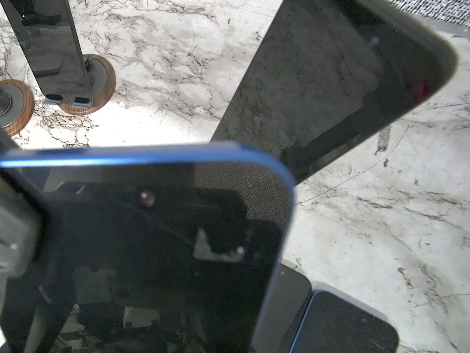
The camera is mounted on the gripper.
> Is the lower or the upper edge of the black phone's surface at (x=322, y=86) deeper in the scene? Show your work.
Normal (right, down, forward): [-0.68, 0.49, -0.55]
Result: Lower
